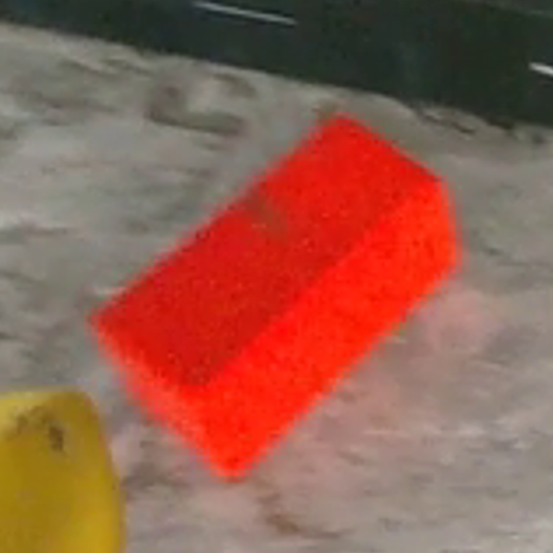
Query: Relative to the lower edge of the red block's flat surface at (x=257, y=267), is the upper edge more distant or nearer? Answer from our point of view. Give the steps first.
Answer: Normal (right, down, forward): x=-0.21, y=-0.54, z=-0.82
Result: more distant
